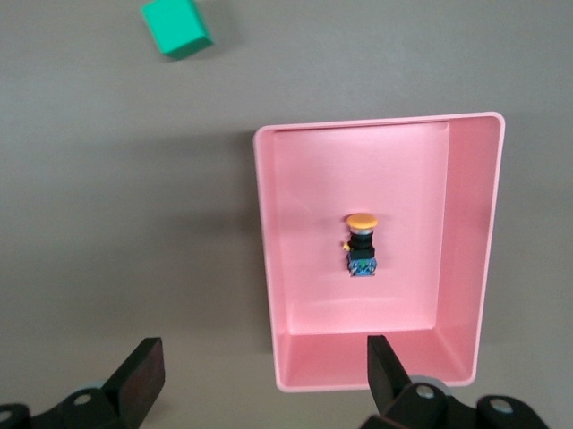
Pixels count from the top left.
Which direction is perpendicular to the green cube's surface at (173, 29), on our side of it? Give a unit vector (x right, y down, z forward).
x=-0.06, y=0.32, z=-0.95
